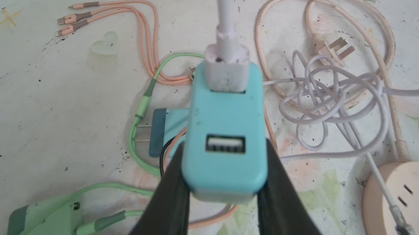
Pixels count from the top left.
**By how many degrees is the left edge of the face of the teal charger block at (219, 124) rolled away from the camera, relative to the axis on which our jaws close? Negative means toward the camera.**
-1

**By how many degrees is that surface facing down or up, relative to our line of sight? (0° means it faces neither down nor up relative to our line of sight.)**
up by 14°

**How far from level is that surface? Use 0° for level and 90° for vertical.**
5°

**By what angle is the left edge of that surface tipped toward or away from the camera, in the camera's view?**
0°

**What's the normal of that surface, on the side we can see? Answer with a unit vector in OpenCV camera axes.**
x=-0.04, y=-0.27, z=-0.96

